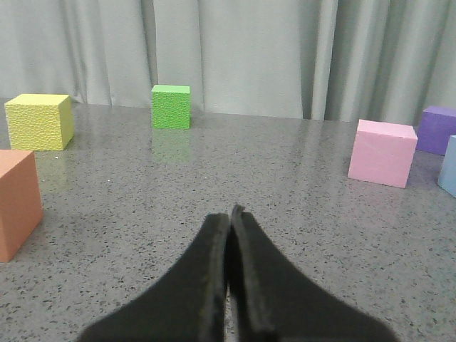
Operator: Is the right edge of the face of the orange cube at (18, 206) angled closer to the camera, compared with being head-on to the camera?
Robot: No
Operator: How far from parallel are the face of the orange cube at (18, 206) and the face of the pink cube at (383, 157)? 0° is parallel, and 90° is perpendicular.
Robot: 63 degrees
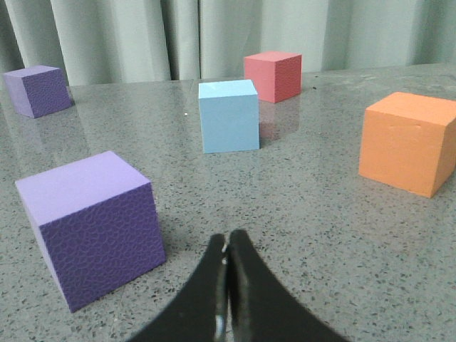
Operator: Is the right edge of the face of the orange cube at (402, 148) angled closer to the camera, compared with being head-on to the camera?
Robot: Yes
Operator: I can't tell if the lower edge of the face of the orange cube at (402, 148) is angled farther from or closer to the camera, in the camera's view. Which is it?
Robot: Farther
